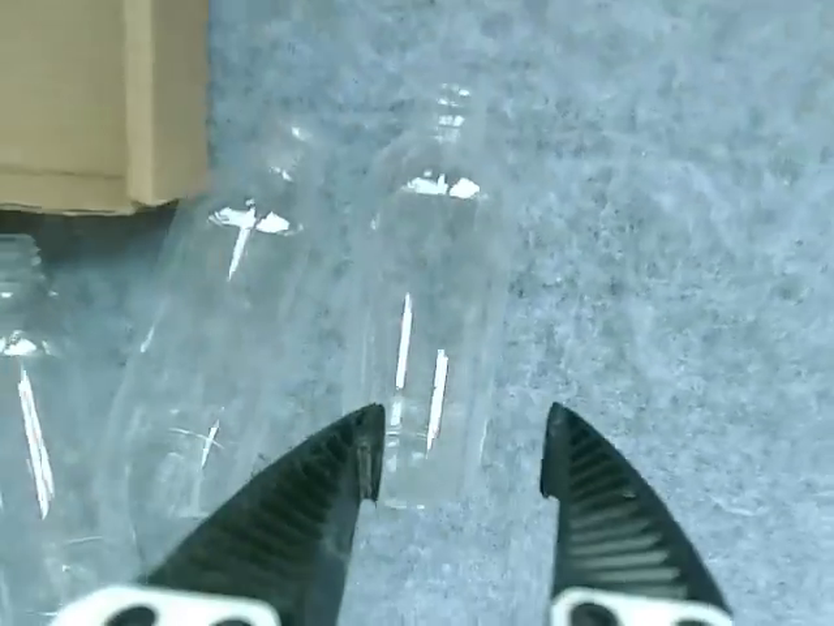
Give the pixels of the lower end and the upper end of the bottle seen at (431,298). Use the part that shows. (424,508) and (438,83)
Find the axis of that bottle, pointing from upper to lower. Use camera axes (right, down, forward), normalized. (-0.02, 0.96, 0.29)
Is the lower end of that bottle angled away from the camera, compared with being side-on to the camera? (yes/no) Yes.
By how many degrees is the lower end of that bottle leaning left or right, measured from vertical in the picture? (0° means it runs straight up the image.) 2 degrees left.
